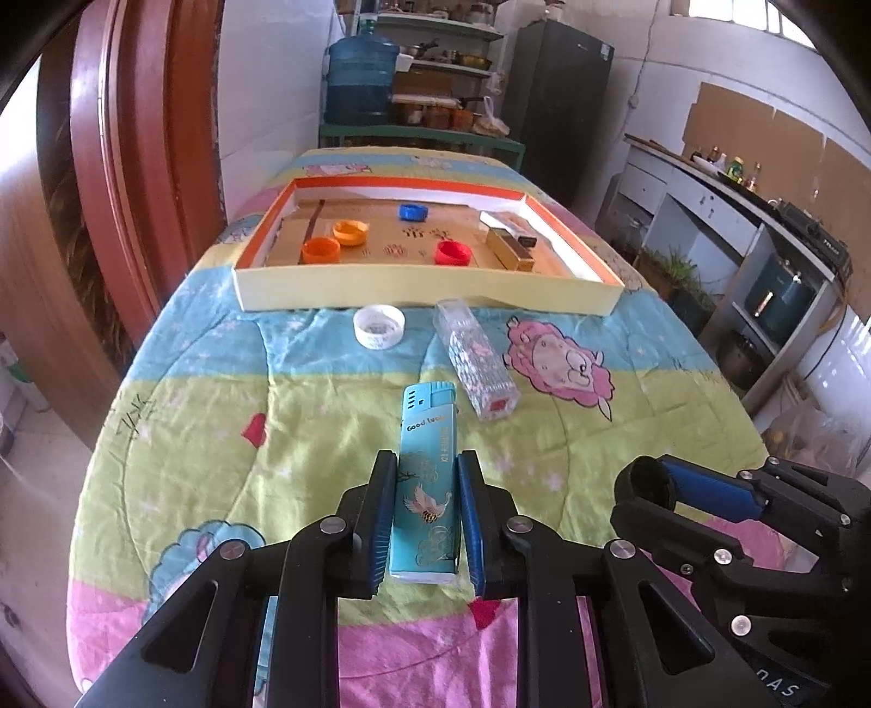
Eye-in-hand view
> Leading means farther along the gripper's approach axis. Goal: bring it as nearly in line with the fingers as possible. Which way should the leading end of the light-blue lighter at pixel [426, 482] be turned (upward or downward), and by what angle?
turn it downward by 36°
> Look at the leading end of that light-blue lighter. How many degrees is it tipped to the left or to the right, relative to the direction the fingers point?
to the right by 3°
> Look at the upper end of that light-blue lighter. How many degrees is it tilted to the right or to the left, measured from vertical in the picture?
to the right by 3°
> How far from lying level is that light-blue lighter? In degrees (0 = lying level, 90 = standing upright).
4°
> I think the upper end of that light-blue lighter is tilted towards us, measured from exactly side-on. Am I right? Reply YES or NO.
NO
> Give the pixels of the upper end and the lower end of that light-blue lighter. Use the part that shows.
[430, 381] and [421, 583]
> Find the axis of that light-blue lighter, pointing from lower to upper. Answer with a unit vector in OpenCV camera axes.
[0.03, -0.75, 0.66]
